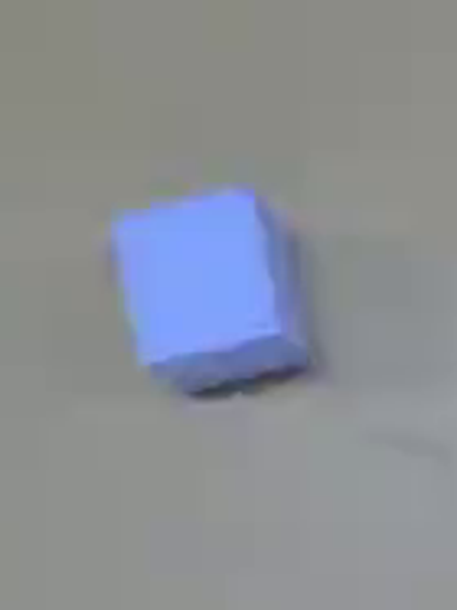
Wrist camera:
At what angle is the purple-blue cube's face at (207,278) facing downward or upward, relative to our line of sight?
16° upward.
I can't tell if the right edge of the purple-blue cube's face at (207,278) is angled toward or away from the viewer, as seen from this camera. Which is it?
Toward the viewer.
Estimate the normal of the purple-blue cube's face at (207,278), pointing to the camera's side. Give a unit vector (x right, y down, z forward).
[-0.27, -0.24, -0.93]
